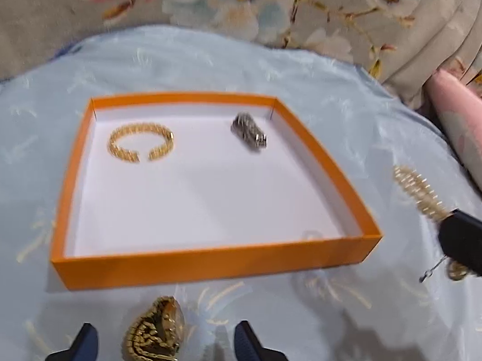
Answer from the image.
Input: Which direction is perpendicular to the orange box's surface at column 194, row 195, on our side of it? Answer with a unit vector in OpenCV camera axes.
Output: [0.21, -0.75, -0.63]
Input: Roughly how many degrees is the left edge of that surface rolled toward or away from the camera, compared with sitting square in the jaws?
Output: Away from the camera by 1°.
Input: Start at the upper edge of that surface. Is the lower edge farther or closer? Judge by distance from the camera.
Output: Closer.
